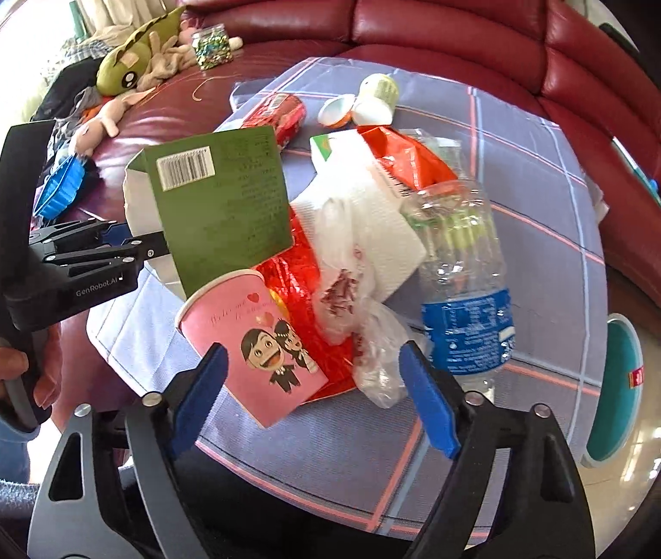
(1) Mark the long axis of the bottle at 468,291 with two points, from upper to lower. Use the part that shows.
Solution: 445,181 and 474,403
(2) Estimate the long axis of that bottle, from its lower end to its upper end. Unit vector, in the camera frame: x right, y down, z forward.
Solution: x=-0.13, y=-0.99, z=0.09
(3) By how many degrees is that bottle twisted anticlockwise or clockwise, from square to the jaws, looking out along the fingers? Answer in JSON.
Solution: {"direction": "anticlockwise", "degrees": 8}
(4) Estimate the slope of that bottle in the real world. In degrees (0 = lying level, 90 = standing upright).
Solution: 19°
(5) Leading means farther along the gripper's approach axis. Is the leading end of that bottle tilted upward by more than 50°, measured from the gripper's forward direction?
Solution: yes
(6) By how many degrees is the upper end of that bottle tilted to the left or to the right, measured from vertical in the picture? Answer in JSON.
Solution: {"direction": "left", "degrees": 7}
